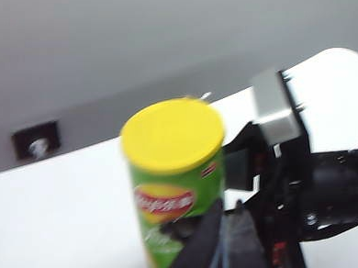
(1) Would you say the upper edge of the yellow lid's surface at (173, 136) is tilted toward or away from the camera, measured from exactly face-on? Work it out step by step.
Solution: Normal (right, down, forward): (-0.03, -0.69, -0.72)
Result: away from the camera
